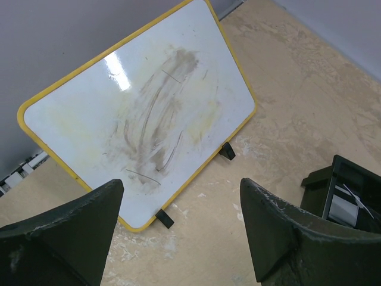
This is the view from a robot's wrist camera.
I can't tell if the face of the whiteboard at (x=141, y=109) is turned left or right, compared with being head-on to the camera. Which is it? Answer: right
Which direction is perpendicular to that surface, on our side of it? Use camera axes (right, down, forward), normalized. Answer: x=0.54, y=0.10, z=-0.84
